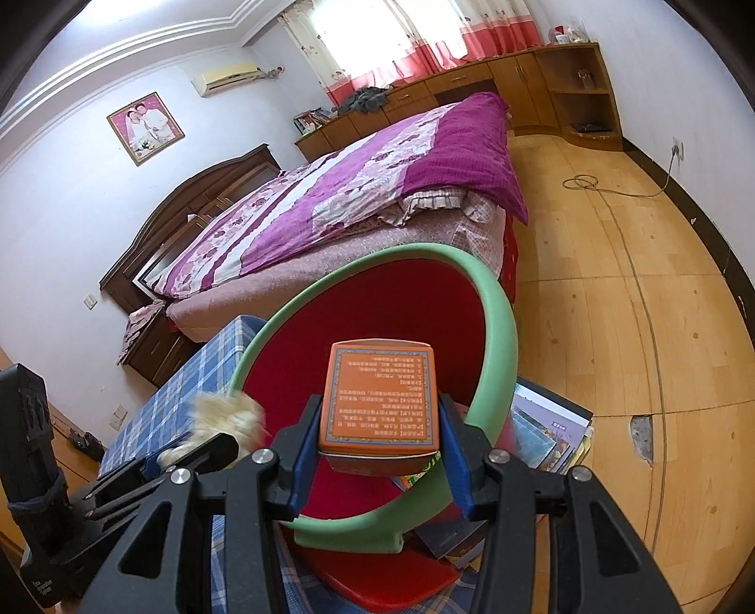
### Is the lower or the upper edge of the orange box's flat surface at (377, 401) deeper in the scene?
upper

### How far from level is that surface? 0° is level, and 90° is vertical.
26°

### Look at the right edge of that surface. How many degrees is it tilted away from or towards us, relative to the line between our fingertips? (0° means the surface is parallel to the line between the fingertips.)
towards by 1°

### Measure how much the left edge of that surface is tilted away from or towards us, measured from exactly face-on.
away by 1°

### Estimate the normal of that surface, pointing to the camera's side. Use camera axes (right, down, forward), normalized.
x=-0.01, y=-0.69, z=-0.73

